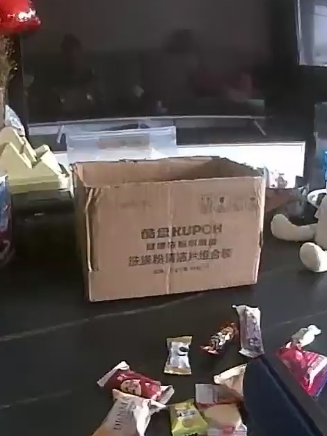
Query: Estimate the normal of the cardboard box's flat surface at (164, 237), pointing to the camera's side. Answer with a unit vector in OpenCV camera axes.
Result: x=0.25, y=0.32, z=-0.91
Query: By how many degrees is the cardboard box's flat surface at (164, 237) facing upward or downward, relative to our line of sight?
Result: Down by 22°
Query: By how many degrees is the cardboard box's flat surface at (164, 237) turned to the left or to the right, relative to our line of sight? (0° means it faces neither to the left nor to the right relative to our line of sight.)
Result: Right by 16°
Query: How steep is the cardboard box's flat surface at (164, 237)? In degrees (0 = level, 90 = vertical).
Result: 89°
